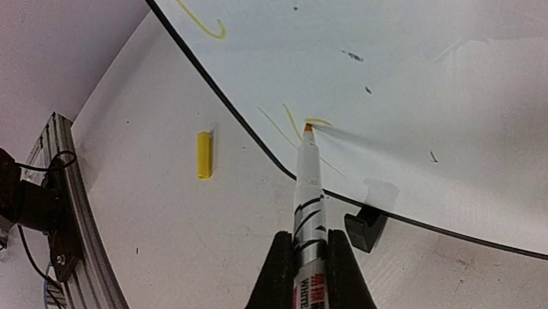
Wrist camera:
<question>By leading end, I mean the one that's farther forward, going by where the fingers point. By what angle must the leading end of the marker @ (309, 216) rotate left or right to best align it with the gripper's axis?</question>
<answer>Turn it right by 1 degree.</answer>
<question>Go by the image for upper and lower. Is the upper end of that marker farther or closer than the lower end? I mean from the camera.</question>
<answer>Farther.</answer>
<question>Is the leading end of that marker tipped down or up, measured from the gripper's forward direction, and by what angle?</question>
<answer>0 degrees.</answer>
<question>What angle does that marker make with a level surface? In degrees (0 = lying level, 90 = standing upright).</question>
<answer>26 degrees.</answer>
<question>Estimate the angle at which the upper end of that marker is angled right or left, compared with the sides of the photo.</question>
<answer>Left by 1 degree.</answer>
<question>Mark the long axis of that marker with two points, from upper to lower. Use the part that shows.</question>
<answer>(308, 124) and (311, 308)</answer>
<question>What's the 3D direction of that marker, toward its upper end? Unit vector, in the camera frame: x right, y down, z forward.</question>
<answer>[0.07, -0.65, 0.75]</answer>
